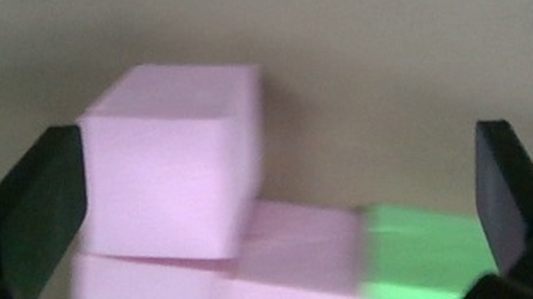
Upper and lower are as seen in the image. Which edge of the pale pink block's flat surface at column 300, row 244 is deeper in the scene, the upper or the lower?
Upper
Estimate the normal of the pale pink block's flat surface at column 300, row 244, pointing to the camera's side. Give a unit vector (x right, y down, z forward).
(0.06, -0.90, -0.43)
